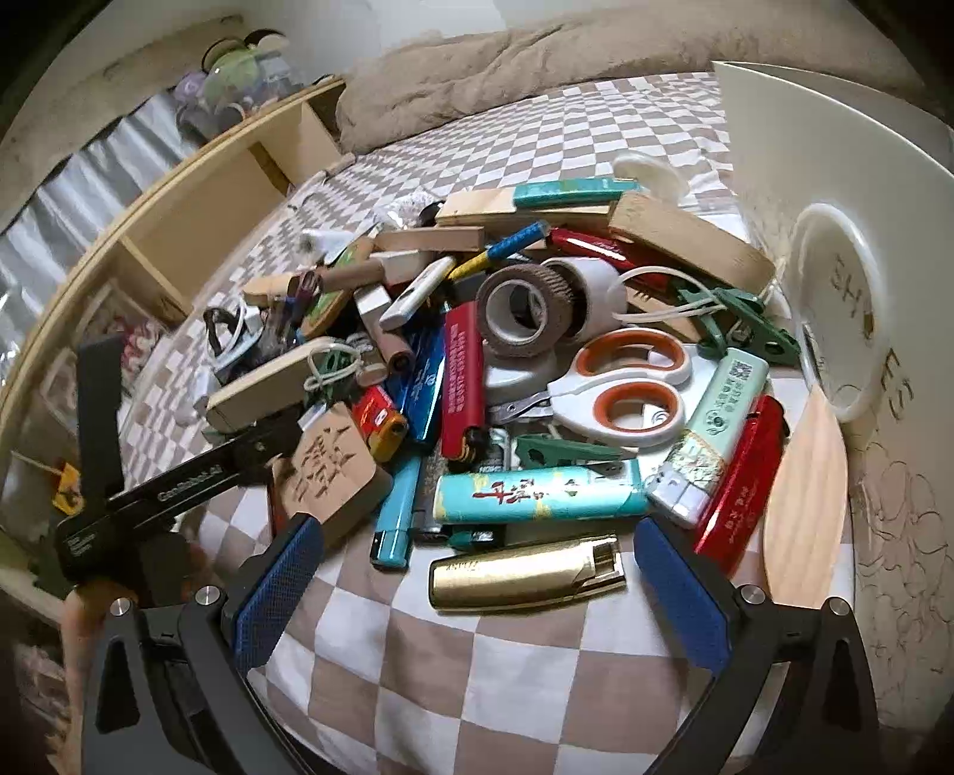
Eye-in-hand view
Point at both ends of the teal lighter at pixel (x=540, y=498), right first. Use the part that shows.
(x=647, y=494) and (x=432, y=496)
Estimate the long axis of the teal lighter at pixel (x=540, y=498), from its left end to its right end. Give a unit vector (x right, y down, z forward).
(0.93, -0.09, -0.35)
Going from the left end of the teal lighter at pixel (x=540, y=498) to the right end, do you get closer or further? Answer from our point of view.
Closer.
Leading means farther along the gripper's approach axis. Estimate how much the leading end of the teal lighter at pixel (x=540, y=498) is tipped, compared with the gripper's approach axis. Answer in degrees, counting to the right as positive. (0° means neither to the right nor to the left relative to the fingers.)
-71
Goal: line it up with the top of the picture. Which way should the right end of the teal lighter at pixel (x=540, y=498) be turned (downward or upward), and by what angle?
0 degrees.
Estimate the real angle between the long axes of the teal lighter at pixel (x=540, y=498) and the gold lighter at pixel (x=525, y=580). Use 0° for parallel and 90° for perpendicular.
13 degrees.
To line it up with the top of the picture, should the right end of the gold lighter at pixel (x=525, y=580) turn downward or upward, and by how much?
Turn it down by 9 degrees.
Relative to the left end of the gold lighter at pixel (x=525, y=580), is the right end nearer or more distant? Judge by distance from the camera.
Nearer.
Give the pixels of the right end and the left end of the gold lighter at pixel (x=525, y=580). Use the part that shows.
(x=622, y=560) and (x=427, y=591)
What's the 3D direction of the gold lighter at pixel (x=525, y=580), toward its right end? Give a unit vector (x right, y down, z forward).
(0.93, -0.27, -0.24)
